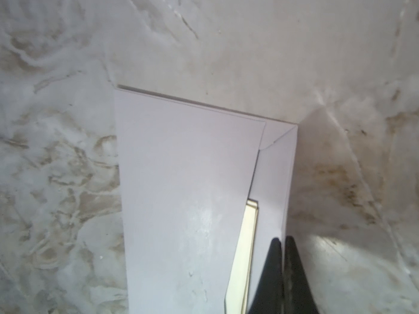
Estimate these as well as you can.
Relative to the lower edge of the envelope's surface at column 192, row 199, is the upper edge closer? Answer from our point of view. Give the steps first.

Normal (right, down, forward): x=-0.58, y=0.30, z=-0.76
Result: yes

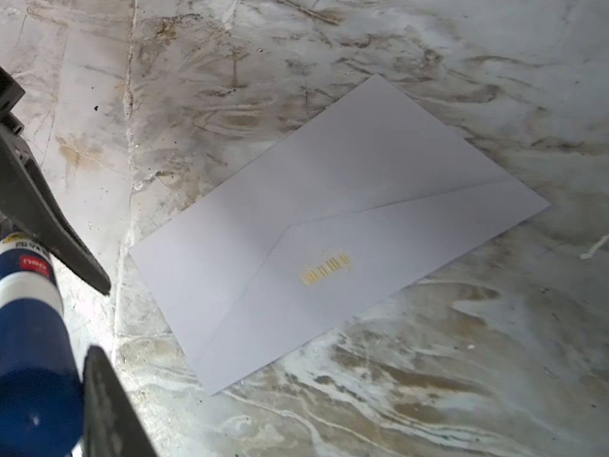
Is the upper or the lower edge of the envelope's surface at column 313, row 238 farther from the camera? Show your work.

Normal (right, down, forward): x=-0.01, y=-0.18, z=-0.98
Result: the upper edge

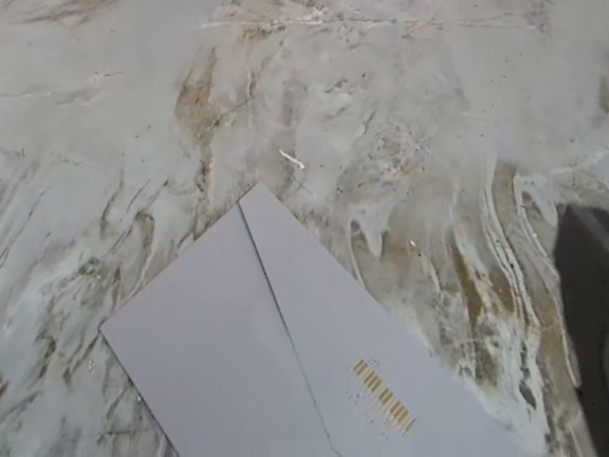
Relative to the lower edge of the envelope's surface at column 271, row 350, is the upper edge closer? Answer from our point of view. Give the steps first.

Normal (right, down, forward): x=-0.01, y=-0.49, z=-0.87
Result: no

